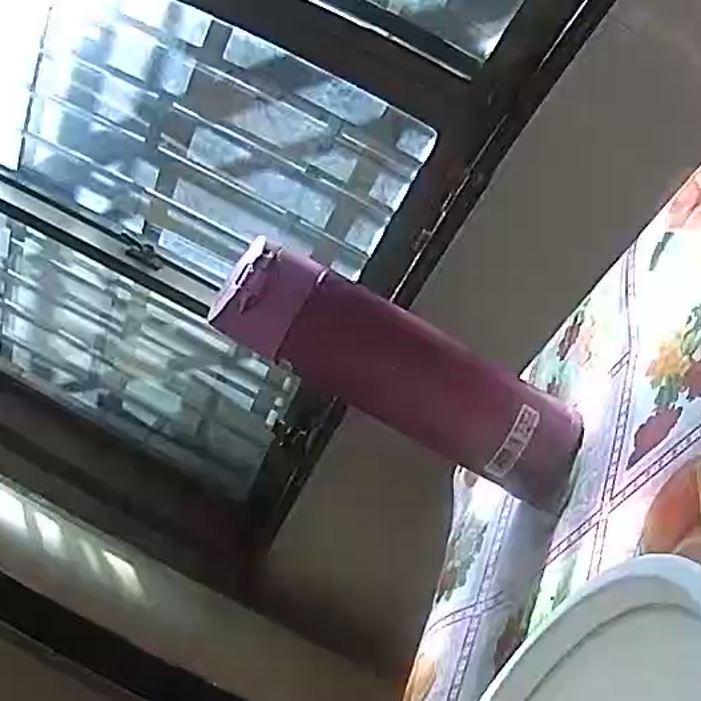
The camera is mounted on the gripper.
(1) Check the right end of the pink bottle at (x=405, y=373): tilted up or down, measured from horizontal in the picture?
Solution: Down
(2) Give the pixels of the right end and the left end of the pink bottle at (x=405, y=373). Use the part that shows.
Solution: (x=580, y=473) and (x=229, y=276)
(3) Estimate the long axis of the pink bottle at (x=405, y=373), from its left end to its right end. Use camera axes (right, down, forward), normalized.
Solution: (0.87, 0.49, 0.00)
